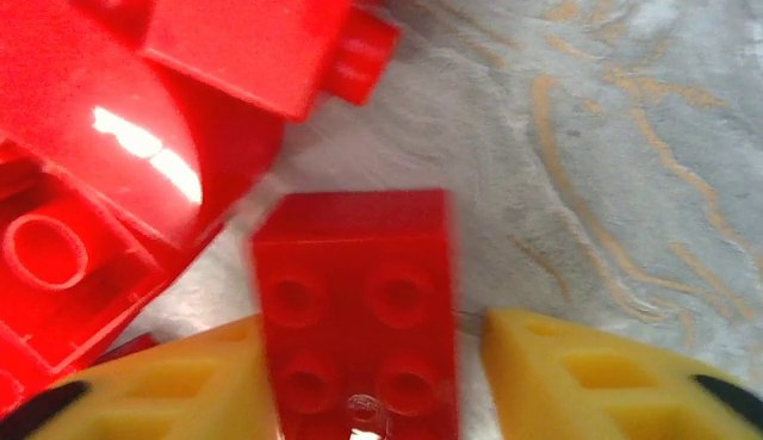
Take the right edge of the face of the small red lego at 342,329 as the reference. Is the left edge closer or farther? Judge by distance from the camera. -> farther
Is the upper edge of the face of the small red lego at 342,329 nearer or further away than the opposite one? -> nearer
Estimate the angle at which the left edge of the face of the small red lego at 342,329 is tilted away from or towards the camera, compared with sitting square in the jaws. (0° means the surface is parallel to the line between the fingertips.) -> 7 deg away
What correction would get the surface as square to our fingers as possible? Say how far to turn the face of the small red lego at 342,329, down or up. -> turn it 9 deg down
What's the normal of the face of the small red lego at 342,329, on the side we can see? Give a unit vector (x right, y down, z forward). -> (-0.13, 0.41, -0.90)
